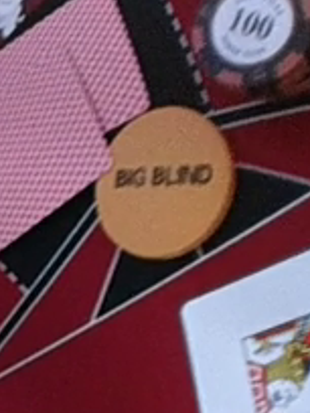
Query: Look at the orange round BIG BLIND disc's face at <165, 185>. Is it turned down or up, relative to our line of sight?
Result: up
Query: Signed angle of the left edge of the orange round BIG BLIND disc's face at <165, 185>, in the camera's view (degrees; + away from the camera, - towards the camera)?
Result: 32
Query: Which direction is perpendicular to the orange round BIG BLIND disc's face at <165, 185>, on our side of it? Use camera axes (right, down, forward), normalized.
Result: [-0.51, -0.33, -0.79]
